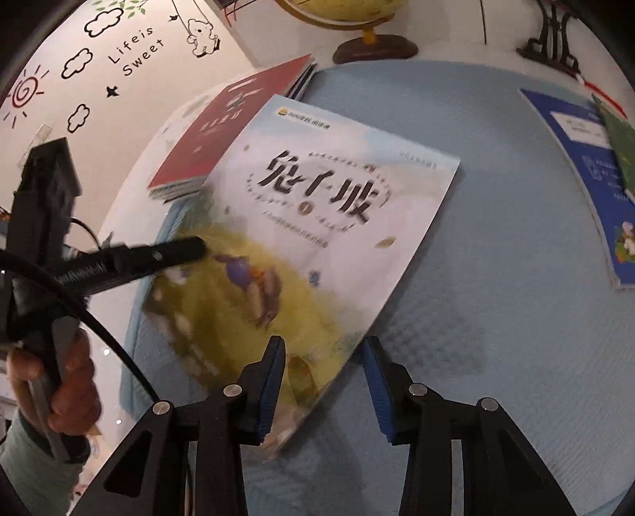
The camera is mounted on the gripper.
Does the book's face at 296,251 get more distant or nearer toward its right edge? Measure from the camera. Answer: Nearer.
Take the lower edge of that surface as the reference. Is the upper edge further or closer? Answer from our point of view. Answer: Further.
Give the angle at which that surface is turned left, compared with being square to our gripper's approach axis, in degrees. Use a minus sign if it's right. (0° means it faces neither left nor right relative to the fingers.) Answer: 17
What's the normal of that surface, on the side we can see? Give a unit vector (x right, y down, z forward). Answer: x=-0.25, y=-0.34, z=-0.90
